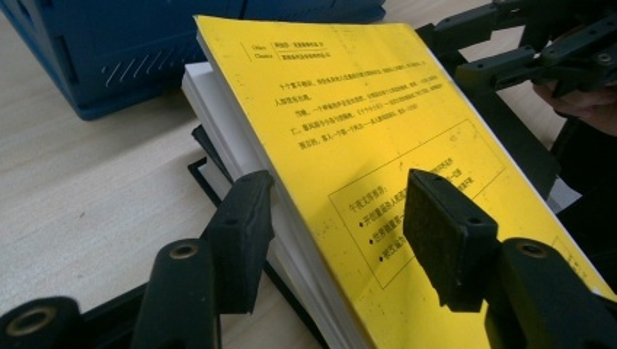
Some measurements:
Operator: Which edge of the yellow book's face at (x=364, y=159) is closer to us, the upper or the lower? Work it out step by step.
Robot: Normal (right, down, forward): [0.44, -0.42, -0.79]
Result: lower
